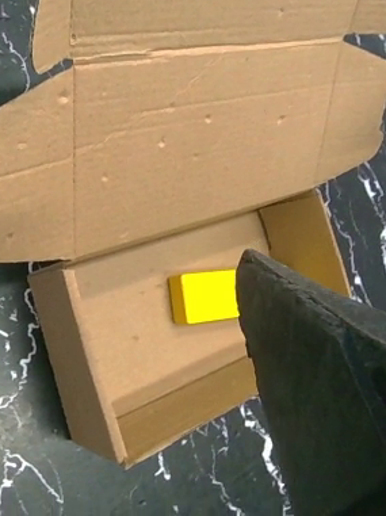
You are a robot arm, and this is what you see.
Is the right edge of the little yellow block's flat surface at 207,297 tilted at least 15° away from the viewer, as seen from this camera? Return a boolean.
true
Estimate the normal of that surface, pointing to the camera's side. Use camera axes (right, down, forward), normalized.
[0.57, -0.12, -0.81]
